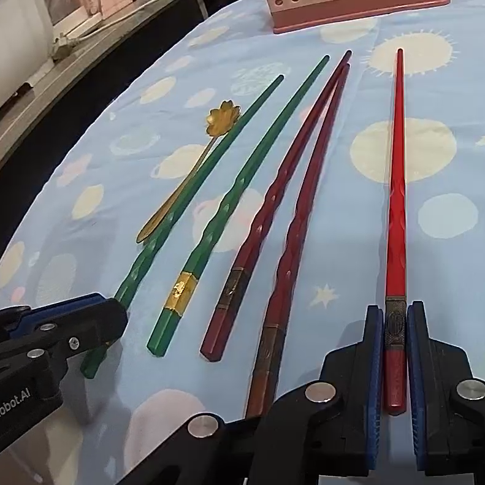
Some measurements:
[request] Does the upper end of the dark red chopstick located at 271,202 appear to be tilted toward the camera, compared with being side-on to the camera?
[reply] no
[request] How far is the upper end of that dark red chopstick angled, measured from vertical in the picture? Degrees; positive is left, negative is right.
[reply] -25
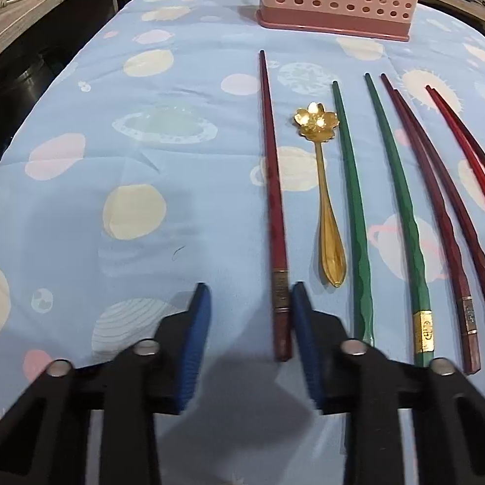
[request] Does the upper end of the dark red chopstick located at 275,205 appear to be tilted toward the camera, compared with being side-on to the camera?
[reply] no
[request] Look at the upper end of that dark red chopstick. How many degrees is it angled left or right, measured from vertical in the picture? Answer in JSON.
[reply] {"direction": "left", "degrees": 4}
